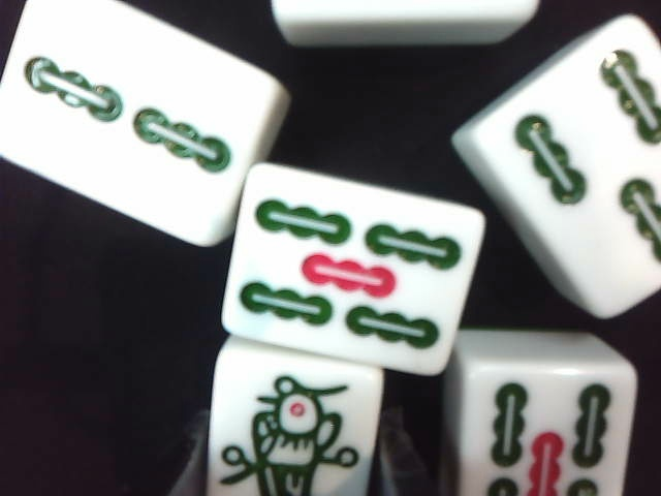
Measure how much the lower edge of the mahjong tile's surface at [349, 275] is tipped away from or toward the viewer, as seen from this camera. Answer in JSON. {"direction": "away", "degrees": 14}
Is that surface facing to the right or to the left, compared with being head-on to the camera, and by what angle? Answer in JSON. {"direction": "none", "degrees": 0}
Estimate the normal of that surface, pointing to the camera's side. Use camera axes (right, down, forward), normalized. (-0.04, 0.19, -0.98)
